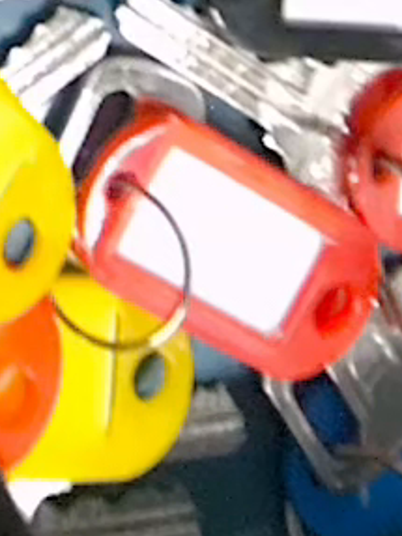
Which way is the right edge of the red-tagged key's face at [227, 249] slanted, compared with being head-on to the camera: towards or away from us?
away

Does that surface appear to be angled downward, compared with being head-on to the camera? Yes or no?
yes

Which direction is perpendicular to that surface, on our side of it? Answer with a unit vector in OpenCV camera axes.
x=0.59, y=0.40, z=-0.70

